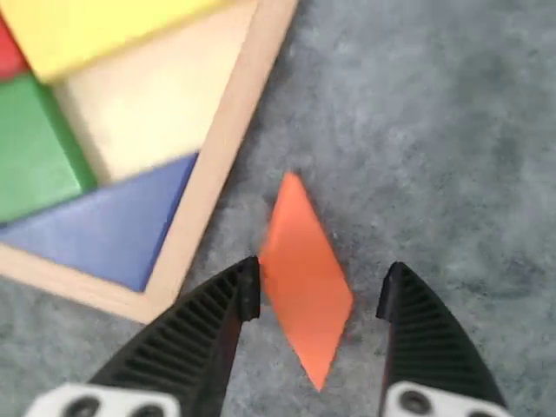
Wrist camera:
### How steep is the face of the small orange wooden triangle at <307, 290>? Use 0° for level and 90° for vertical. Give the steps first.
Normal (right, down, forward): [0.17, 0.19, -0.97]
Up: [0.07, 0.21, -0.97]
Result: 6 deg.

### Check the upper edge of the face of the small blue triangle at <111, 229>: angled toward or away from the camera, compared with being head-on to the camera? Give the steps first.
Normal (right, down, forward): [0.05, 0.16, -0.99]
Result: Toward the camera.

